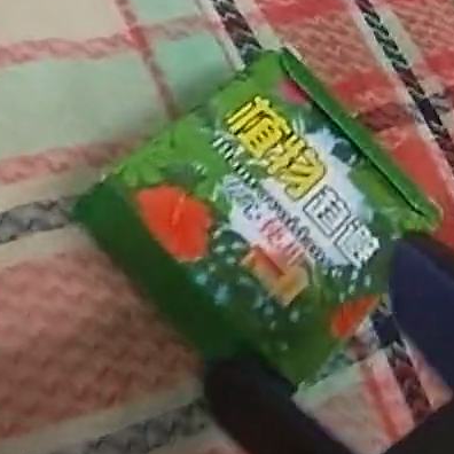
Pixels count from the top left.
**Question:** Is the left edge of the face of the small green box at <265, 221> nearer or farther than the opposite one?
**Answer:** Nearer

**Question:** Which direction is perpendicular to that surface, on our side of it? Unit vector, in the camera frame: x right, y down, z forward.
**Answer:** [0.38, -0.38, -0.84]

